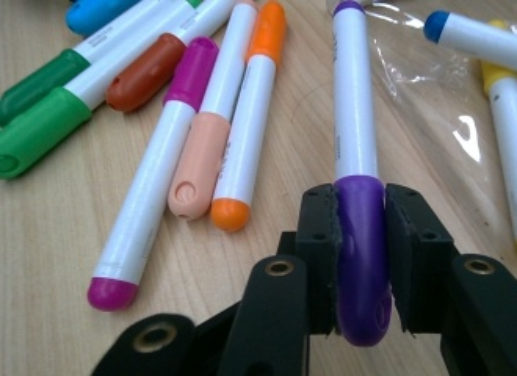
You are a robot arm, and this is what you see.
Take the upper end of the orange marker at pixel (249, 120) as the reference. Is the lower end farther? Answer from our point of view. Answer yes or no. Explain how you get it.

Ends: lower (224, 229); upper (277, 2)
Axis, upper to lower (right, down, forward): x=-0.17, y=0.88, z=-0.44
Result: no

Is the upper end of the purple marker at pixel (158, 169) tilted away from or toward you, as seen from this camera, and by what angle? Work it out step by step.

Ends: upper (206, 37); lower (107, 311)
Axis, lower to upper (right, down, forward): x=0.18, y=-0.89, z=0.42
Result: 27 degrees away from me

